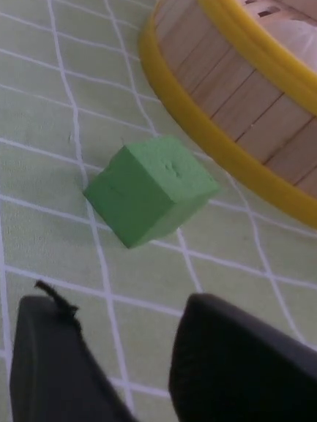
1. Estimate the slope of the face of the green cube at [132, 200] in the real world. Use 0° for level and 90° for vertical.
89°
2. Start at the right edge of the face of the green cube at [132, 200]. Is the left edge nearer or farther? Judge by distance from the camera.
farther
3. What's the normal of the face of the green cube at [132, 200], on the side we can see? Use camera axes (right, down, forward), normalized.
x=-0.56, y=0.21, z=-0.80
